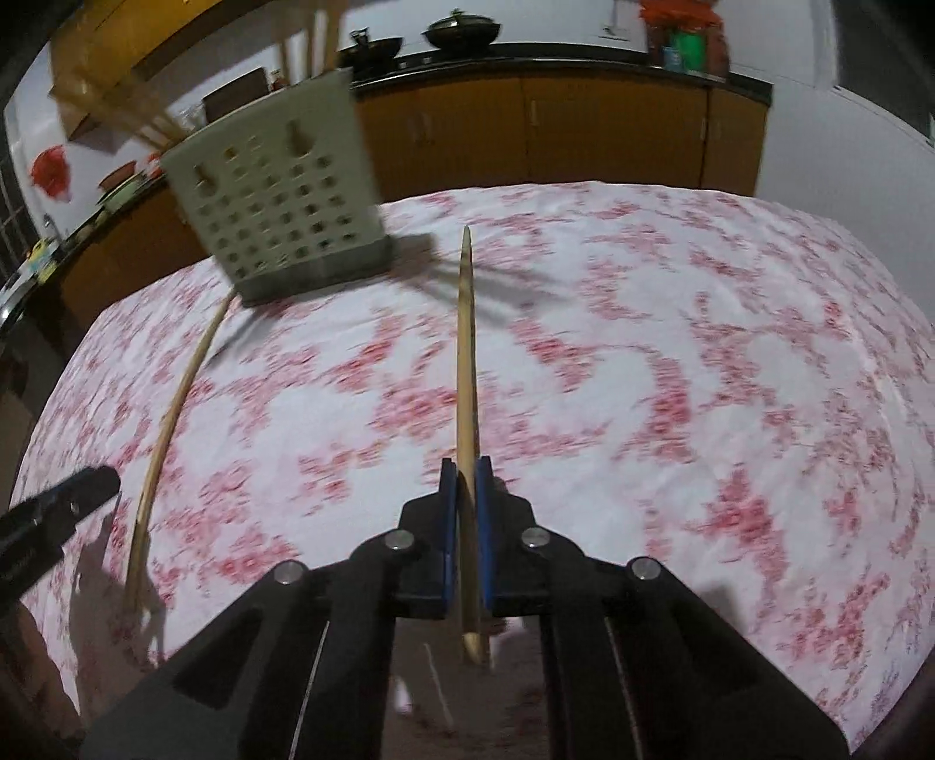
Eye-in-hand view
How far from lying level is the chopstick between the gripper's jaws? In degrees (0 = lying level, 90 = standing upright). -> 2 degrees
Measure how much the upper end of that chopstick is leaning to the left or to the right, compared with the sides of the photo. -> left by 1 degree
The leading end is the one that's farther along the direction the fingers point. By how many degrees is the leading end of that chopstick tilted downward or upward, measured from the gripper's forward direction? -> up by 34 degrees
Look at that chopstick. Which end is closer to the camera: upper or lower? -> lower
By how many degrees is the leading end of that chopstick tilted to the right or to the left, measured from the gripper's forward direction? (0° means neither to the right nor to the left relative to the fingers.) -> 0 degrees
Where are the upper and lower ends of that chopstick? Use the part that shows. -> column 465, row 226 and column 469, row 664
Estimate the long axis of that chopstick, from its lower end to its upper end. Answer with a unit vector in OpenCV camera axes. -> (-0.01, -0.75, 0.67)
